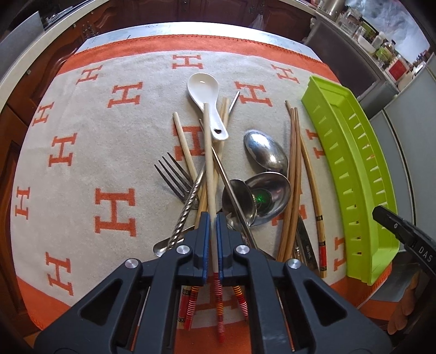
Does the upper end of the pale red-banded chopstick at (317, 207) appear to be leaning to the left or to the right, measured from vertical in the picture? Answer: left
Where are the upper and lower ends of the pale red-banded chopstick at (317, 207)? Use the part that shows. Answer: (299, 137) and (323, 278)
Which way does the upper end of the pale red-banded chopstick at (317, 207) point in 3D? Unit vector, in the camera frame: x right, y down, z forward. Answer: (-0.09, -0.95, 0.31)
